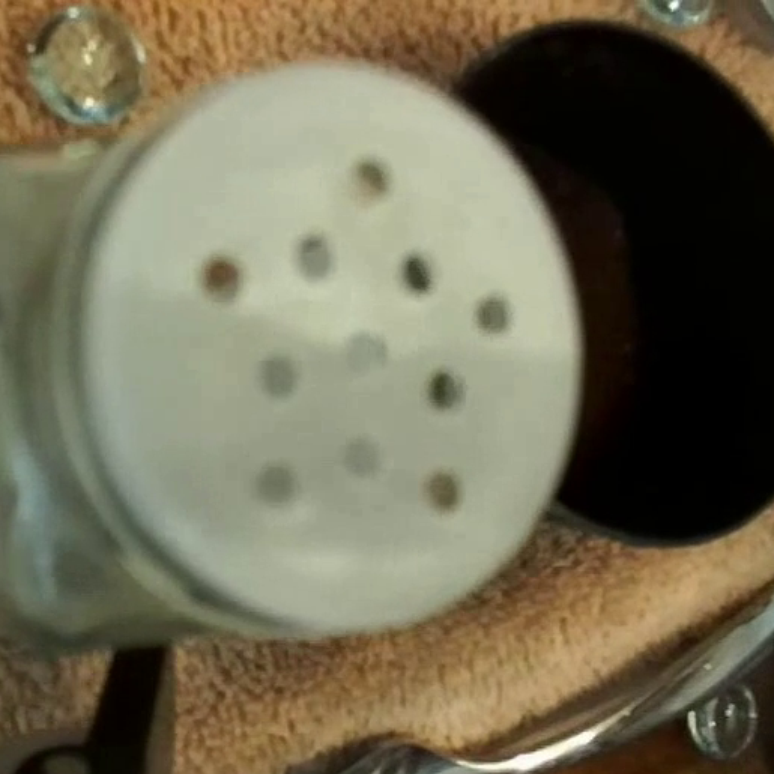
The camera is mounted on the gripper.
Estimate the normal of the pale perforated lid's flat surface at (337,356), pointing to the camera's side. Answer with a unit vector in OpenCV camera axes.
x=0.54, y=-0.10, z=-0.84
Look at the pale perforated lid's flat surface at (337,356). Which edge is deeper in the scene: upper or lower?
The upper edge
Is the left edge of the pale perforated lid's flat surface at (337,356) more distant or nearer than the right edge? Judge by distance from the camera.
Nearer
